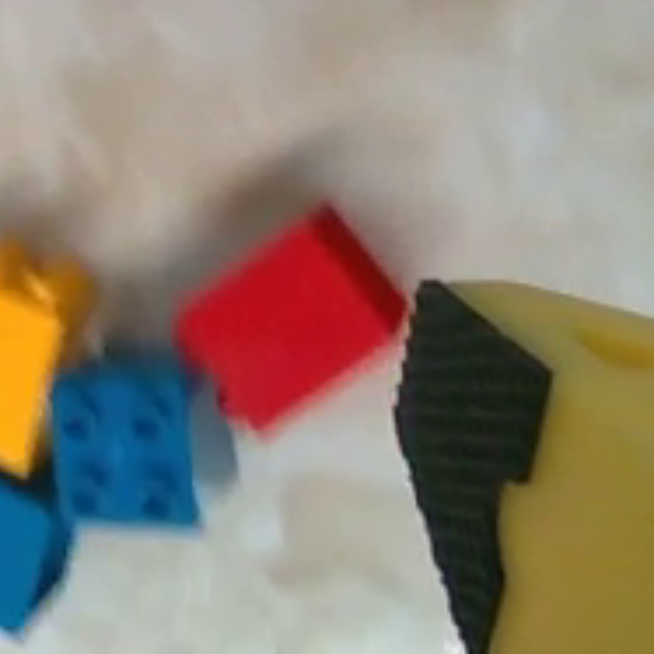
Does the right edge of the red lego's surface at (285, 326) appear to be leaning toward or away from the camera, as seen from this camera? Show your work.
Normal (right, down, forward): [-0.15, 0.22, -0.96]
Result: toward

